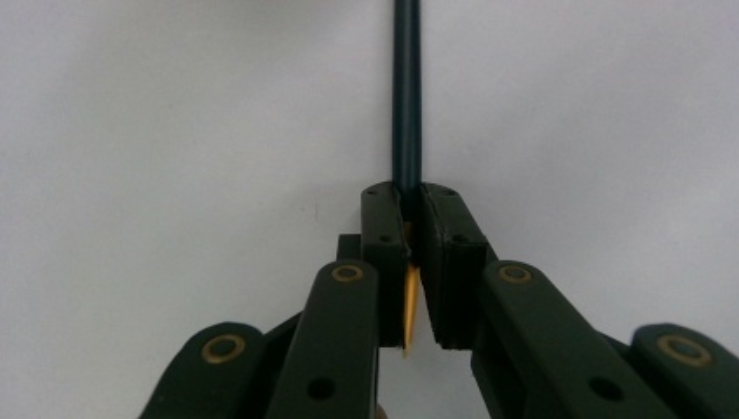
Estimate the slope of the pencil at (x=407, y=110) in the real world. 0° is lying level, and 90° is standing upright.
0°
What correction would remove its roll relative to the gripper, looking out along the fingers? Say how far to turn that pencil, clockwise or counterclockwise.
0°
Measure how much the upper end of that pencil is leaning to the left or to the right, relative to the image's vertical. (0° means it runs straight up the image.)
right by 1°
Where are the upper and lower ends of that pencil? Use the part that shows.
(x=408, y=0) and (x=405, y=208)
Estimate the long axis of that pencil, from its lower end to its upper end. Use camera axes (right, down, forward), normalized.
[0.00, -0.99, -0.14]
